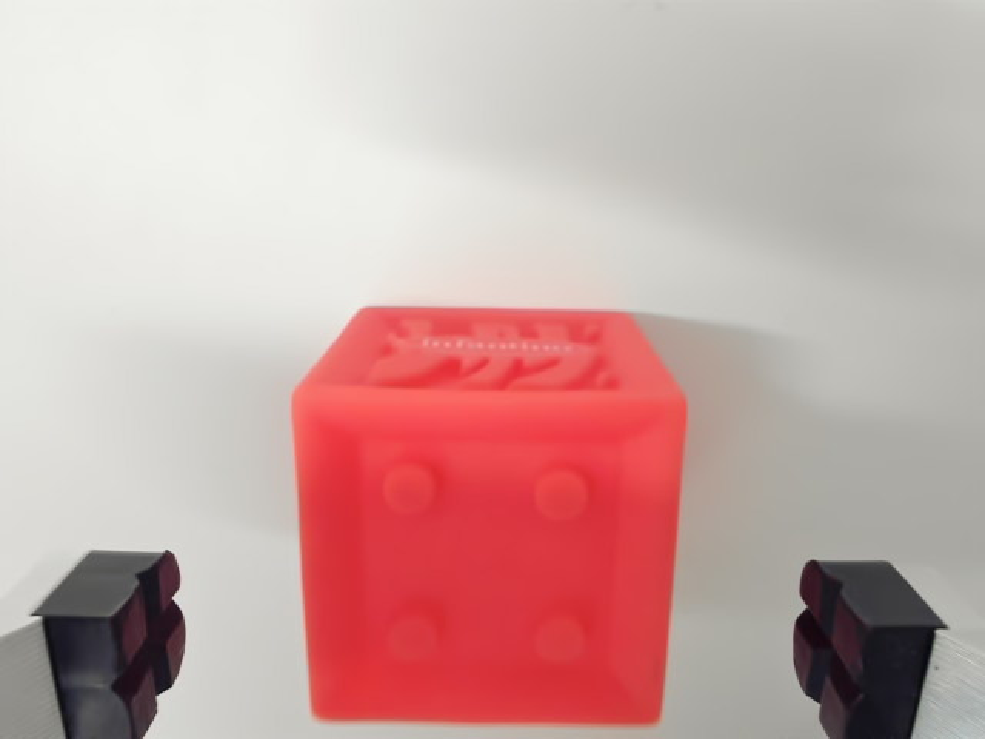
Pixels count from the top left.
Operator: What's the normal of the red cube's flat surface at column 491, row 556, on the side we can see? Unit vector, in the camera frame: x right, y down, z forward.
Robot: x=0.02, y=0.26, z=-0.97
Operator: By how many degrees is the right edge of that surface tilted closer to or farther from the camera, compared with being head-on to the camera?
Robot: farther from the camera by 1°
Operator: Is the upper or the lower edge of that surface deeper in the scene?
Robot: the lower edge
